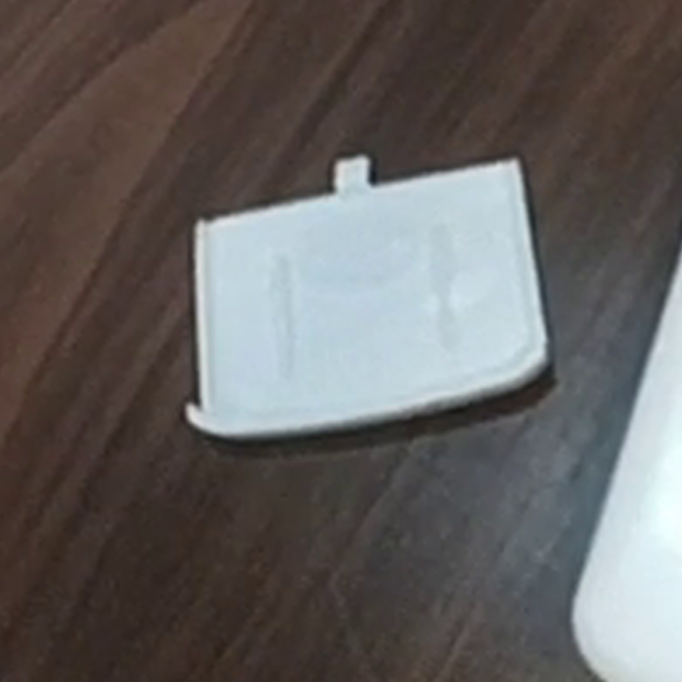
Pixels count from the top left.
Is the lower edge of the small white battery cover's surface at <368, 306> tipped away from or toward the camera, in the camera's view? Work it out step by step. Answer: Normal (right, down, forward): x=-0.32, y=-0.36, z=-0.88
Result: Toward the camera
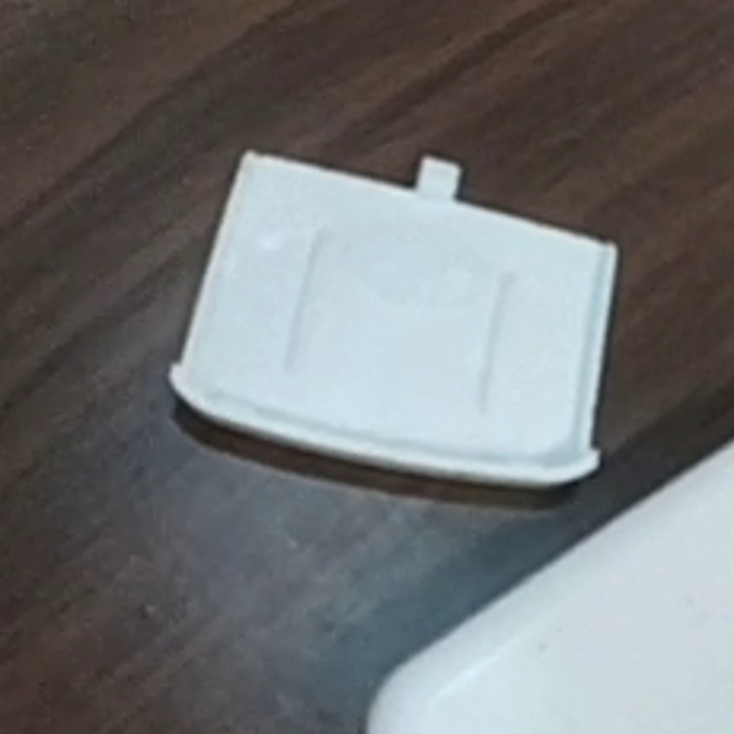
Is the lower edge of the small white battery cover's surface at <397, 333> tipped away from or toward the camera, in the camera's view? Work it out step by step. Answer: Normal (right, down, forward): x=0.09, y=-0.38, z=-0.92
Result: Toward the camera
